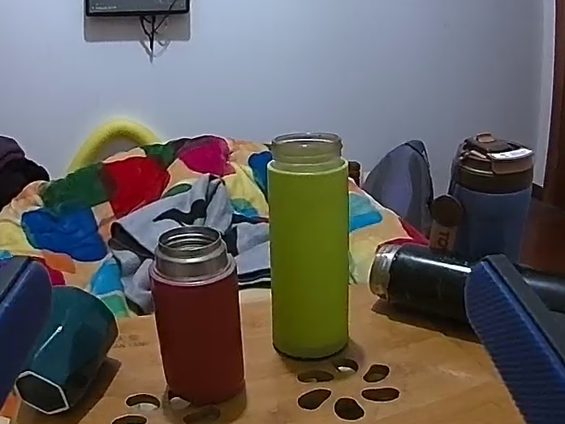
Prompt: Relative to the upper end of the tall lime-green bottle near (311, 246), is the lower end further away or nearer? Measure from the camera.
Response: Further away.

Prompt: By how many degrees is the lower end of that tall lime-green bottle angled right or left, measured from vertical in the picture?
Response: 0 deg.

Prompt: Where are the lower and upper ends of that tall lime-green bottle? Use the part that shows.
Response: (310, 358) and (310, 133)

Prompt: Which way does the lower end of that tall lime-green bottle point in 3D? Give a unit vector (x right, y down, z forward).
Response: [0.02, 0.95, 0.32]

